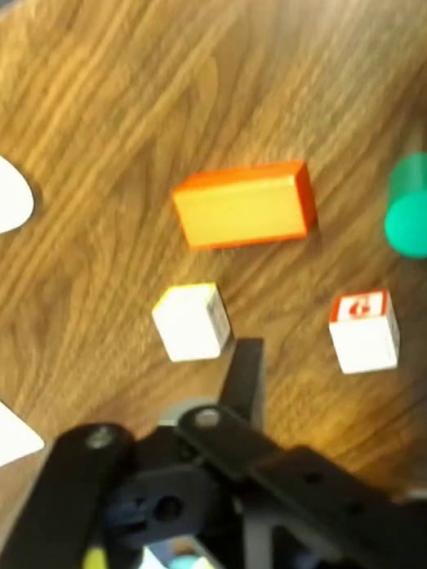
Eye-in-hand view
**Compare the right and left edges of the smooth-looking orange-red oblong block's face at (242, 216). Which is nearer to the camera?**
Right.

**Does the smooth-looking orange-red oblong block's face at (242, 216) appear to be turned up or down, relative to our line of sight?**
Down.

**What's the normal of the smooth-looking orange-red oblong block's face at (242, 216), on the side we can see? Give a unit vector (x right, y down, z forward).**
[-0.28, 0.49, -0.83]

